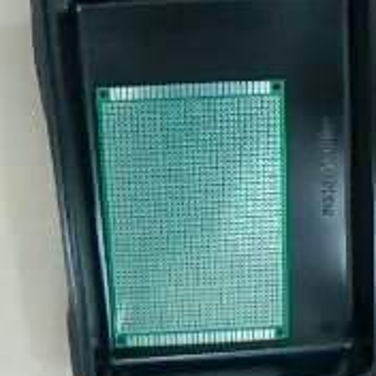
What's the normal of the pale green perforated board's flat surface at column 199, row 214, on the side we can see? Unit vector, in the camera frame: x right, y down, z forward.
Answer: [0.02, 0.25, -0.97]
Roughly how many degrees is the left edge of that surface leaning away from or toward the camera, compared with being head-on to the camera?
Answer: toward the camera by 2°
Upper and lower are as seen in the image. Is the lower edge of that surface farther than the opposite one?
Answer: yes
